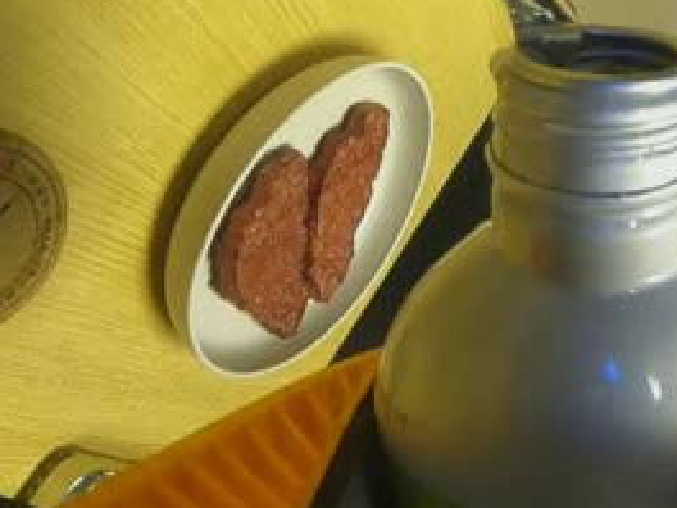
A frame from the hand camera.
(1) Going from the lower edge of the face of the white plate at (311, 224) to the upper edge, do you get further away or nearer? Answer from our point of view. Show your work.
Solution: Normal (right, down, forward): (0.81, 0.41, -0.42)
Result: nearer
